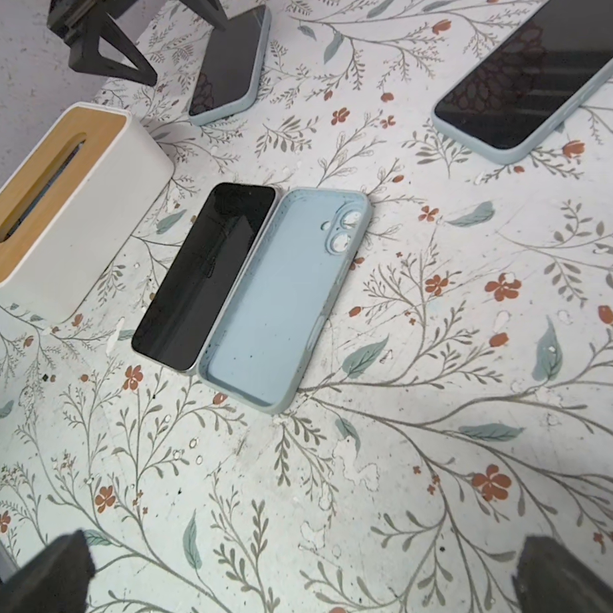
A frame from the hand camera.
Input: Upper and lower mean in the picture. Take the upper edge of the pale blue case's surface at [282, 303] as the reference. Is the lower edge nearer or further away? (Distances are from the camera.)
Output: Nearer
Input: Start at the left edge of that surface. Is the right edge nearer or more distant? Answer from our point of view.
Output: Nearer
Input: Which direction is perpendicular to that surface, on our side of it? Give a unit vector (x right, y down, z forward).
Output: [-0.40, -0.47, -0.78]
